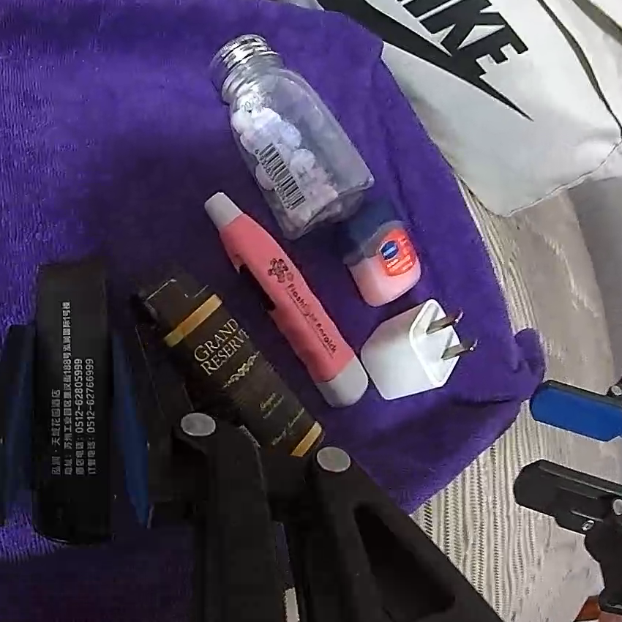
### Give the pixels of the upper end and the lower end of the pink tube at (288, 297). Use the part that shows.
(215, 194) and (354, 403)

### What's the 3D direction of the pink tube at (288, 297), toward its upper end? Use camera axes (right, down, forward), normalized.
(-0.56, -0.81, -0.16)

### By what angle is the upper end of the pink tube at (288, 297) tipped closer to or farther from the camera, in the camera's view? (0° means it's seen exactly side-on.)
closer by 6°

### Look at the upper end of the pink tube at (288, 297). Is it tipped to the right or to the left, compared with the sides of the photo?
left

